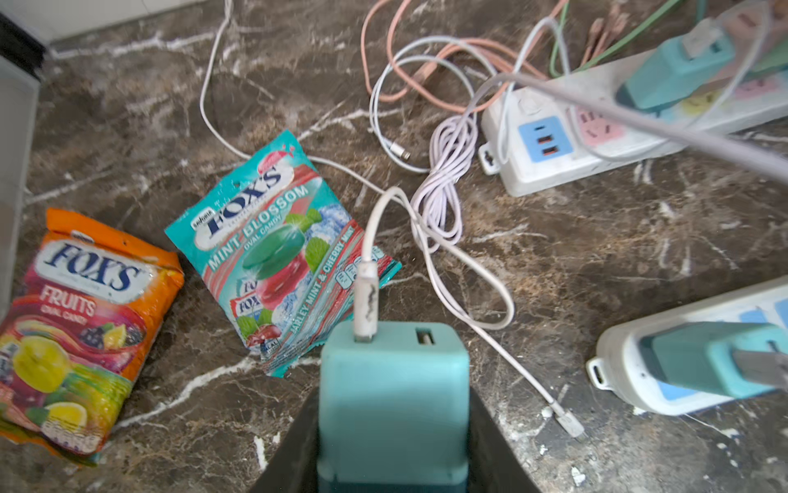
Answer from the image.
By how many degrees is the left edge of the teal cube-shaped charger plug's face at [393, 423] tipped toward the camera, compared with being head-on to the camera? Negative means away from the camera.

-1

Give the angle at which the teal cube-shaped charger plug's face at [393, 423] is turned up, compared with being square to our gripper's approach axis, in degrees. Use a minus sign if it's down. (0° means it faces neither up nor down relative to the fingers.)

27

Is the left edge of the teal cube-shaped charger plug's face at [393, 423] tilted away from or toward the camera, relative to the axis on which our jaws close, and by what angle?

2° away from the camera

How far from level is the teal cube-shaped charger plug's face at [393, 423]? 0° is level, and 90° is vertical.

15°

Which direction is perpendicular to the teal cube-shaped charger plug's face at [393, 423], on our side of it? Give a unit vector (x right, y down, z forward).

x=-0.01, y=-0.01, z=-1.00

